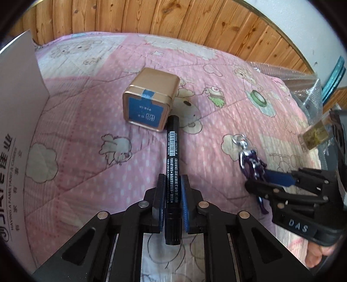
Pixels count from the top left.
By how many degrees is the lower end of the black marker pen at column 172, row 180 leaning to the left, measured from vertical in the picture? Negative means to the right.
0
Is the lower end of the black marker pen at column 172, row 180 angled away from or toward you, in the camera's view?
Toward.
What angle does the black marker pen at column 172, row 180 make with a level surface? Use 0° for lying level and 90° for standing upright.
5 degrees.
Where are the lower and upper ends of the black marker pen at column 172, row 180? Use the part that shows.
column 173, row 245 and column 172, row 115
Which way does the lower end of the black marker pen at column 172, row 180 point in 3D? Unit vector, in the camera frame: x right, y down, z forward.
[0.01, 0.82, -0.57]
